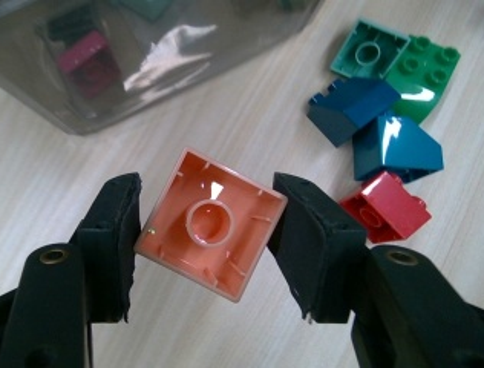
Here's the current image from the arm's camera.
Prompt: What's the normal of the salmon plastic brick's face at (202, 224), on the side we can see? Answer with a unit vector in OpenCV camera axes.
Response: [0.24, -0.07, -0.97]

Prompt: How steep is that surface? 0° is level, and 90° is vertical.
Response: 12 degrees

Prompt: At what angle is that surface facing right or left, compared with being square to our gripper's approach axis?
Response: 3 degrees right

